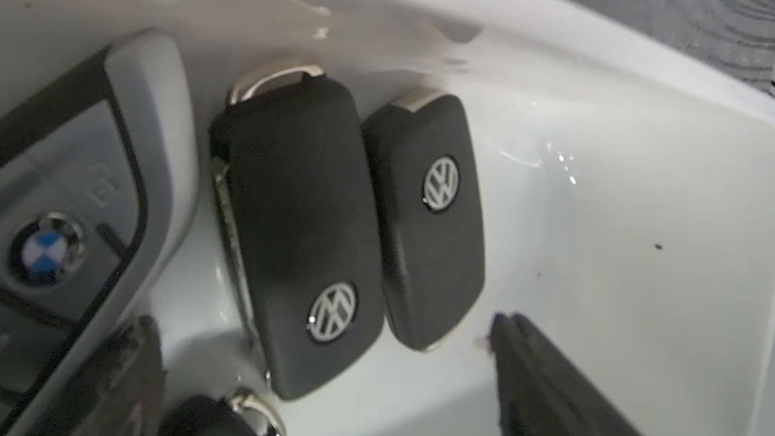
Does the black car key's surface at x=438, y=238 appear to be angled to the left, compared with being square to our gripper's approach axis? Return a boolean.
False
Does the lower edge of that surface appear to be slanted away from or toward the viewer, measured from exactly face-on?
Away.
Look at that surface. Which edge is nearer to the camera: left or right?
Left.
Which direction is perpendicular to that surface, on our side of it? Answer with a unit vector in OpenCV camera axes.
(0.64, 0.38, -0.67)
